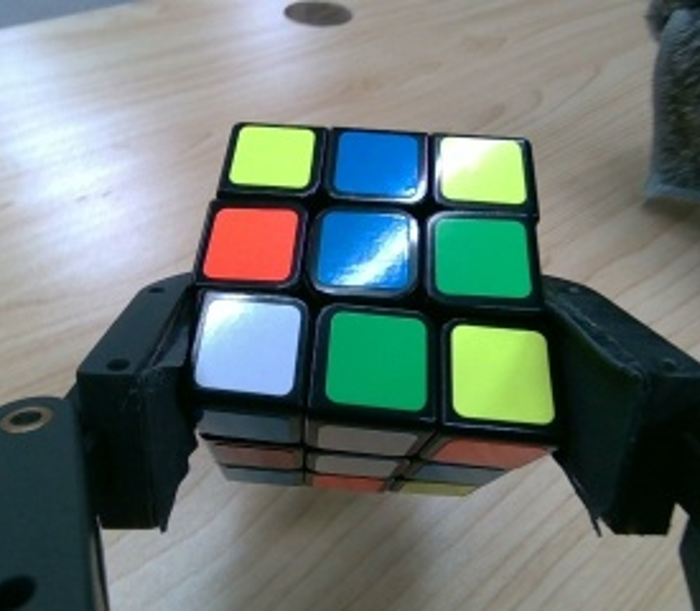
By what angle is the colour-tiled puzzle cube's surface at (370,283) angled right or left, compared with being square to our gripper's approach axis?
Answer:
3° left
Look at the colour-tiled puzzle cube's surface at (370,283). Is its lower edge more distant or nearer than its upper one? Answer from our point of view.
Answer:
Nearer
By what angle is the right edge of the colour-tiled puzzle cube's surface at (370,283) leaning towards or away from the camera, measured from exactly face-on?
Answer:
5° away
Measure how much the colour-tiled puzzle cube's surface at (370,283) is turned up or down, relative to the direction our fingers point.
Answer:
45° up
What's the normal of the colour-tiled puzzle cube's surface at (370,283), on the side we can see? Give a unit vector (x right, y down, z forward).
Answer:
(0.04, -0.44, -0.90)
